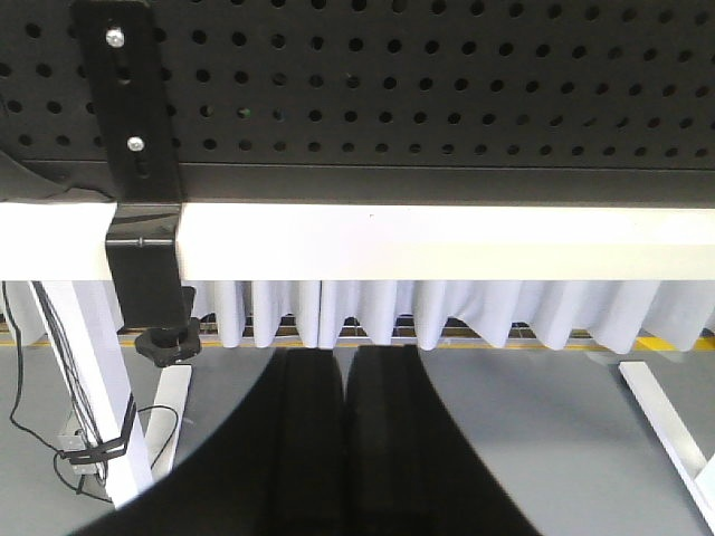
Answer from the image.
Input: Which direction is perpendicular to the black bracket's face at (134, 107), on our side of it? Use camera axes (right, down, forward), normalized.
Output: (0.12, 0.63, -0.77)
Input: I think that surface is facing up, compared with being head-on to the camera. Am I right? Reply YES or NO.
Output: NO
